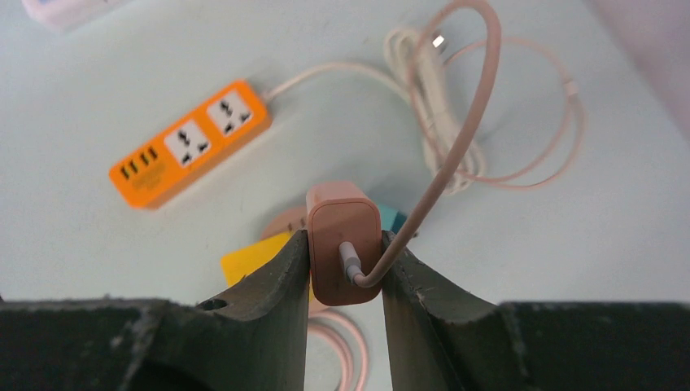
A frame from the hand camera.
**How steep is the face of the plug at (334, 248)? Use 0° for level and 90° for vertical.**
14 degrees

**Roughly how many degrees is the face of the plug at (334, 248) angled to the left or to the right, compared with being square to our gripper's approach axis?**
Right by 11 degrees

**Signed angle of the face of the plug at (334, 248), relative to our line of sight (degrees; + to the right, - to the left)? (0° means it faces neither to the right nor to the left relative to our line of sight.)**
6

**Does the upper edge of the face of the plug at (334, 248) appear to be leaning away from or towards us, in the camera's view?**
Towards

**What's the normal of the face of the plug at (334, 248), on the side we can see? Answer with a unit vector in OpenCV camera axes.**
x=0.13, y=0.13, z=-0.98

